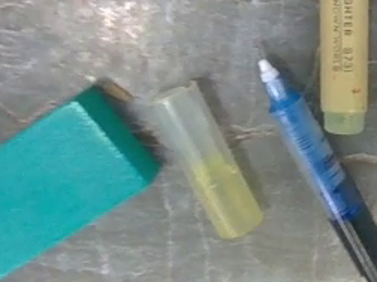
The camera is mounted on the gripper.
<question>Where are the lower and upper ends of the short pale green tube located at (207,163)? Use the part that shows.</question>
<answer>(247,233) and (164,88)</answer>
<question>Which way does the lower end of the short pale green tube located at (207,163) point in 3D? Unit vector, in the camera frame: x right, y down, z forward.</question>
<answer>[0.46, 0.88, 0.14]</answer>
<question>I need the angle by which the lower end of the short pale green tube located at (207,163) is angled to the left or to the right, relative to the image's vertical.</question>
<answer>to the right by 30°</answer>
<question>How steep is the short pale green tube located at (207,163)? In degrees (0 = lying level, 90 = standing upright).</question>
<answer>3°</answer>
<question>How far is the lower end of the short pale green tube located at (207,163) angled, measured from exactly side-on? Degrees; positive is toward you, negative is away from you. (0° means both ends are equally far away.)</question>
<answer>-11</answer>
